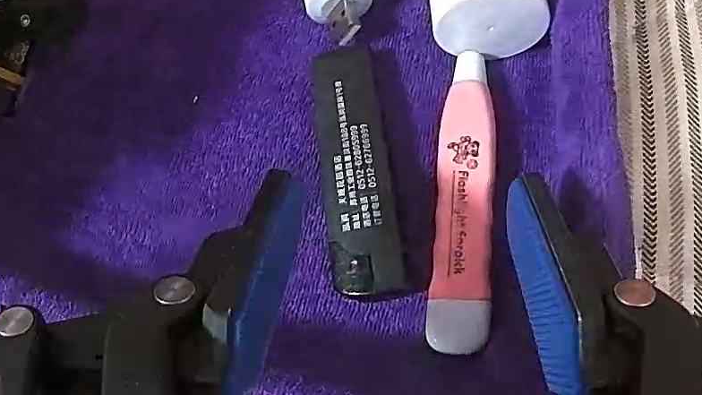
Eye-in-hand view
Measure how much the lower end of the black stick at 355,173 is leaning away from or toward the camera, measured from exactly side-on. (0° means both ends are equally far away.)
Toward by 24°

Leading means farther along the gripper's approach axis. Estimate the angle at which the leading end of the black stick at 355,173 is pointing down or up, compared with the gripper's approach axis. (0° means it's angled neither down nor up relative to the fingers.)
Up by 40°

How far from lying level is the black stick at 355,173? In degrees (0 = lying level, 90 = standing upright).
1°

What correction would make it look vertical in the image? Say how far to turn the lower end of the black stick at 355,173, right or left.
Turn it left by 8°

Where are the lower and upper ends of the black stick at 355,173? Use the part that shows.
375,299 and 338,47

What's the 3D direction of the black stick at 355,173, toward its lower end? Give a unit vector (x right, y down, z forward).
x=0.13, y=0.93, z=-0.34

